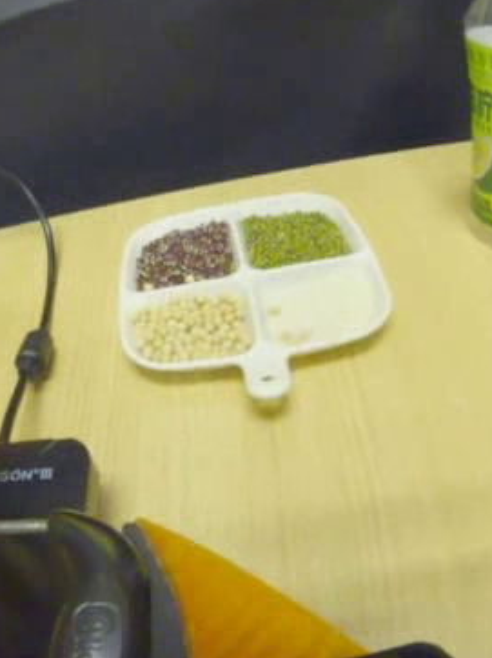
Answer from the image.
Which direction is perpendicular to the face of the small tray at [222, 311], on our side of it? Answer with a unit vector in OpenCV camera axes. (-0.14, -0.69, -0.71)
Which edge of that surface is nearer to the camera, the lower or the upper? the lower edge
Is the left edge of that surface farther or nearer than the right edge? farther
